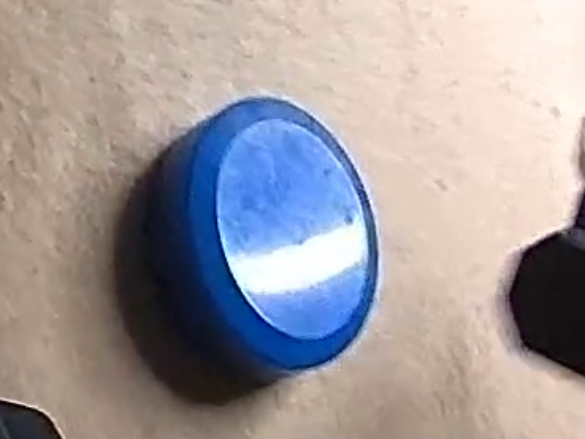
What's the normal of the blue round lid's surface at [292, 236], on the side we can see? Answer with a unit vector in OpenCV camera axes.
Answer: x=0.68, y=-0.28, z=-0.68
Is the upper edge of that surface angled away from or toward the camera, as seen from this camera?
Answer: away from the camera
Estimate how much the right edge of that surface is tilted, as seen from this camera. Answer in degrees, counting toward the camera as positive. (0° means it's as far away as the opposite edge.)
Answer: -45
